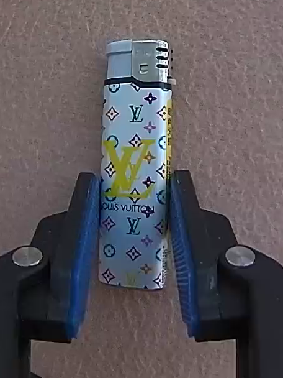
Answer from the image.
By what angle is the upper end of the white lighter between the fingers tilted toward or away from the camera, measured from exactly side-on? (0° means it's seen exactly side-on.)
0°.
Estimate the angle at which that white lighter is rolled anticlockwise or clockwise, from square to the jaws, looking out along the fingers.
4° clockwise.
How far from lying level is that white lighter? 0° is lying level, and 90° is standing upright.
1°.
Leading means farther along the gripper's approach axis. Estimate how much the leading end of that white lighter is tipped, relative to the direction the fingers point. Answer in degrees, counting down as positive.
-63
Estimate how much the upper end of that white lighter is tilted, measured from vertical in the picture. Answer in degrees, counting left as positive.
-3
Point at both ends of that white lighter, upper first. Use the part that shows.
(x=141, y=38) and (x=127, y=289)
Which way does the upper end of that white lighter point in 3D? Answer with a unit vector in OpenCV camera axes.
x=0.06, y=-1.00, z=-0.06
